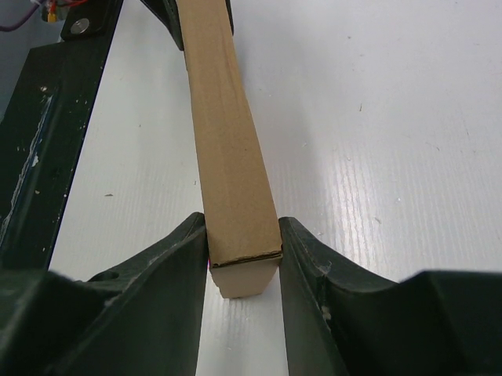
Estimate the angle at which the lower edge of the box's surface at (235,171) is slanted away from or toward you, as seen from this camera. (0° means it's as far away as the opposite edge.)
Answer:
29° toward
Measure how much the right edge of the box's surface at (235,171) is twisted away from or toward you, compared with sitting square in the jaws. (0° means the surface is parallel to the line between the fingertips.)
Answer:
1° toward
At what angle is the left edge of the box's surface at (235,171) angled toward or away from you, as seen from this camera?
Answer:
3° away
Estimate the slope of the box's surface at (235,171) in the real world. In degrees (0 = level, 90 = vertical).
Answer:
13°
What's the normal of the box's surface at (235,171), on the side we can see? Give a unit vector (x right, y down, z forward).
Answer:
(0.00, -0.43, -0.90)
